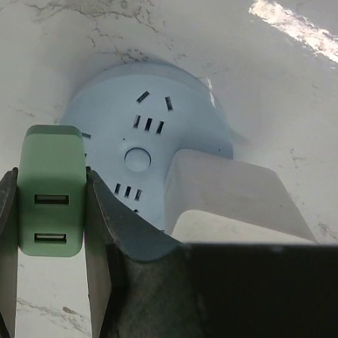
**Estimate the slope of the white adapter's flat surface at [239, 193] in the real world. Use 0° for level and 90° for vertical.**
88°

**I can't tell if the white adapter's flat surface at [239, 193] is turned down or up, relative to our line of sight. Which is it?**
Up

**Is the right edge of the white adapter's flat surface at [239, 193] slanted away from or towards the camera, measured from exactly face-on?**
Away

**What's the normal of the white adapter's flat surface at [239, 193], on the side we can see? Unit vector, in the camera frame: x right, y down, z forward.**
x=0.28, y=-0.84, z=-0.46

